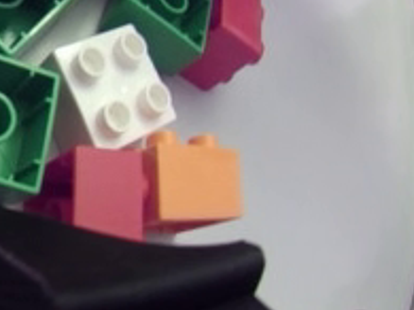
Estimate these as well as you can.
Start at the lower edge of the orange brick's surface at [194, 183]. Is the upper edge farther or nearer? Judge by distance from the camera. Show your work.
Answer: Normal (right, down, forward): (0.66, -0.25, -0.70)
Result: Farther
